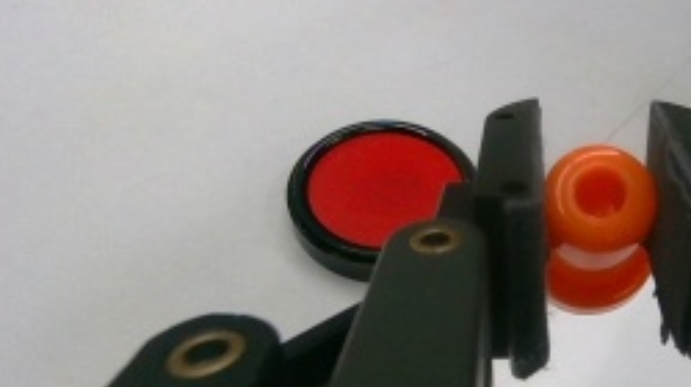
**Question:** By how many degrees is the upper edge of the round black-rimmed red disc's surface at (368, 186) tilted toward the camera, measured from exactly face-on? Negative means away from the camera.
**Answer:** -39

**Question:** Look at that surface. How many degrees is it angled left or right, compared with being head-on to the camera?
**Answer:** 1 degree left.

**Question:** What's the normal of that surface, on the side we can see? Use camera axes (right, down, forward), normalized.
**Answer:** x=-0.04, y=-0.63, z=-0.78

